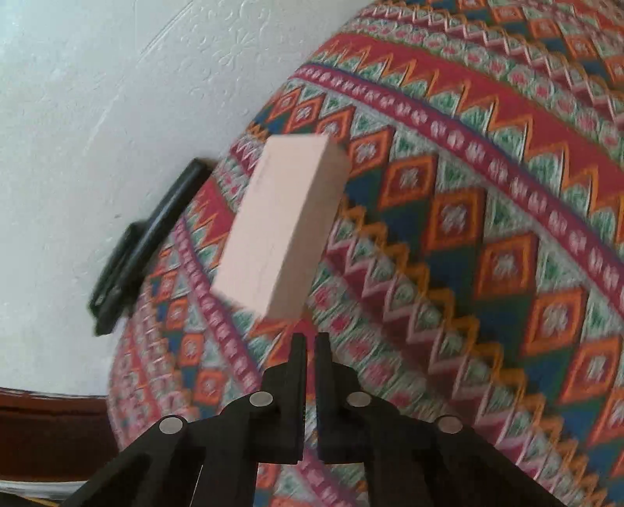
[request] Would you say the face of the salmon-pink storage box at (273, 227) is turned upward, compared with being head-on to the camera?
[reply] yep
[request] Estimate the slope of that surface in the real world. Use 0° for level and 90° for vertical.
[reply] 5°
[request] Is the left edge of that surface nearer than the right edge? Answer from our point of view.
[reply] nope
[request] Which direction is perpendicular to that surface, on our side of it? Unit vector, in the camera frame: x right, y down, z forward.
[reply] (-0.48, -0.18, -0.86)
